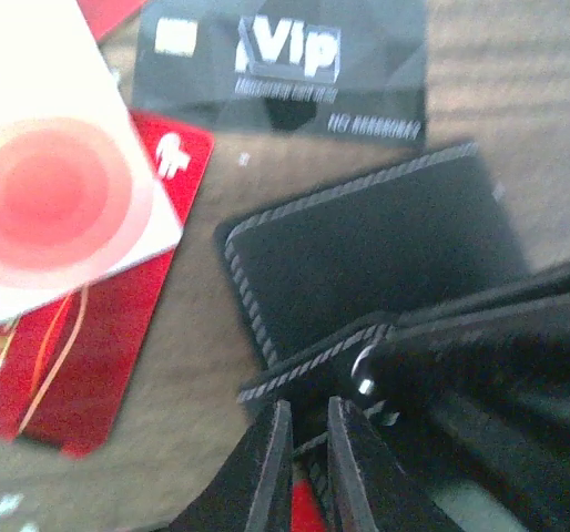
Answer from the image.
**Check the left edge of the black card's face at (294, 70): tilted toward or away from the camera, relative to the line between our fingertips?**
toward

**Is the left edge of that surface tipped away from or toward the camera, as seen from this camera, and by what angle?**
8 deg toward

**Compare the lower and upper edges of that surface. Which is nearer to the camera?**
lower

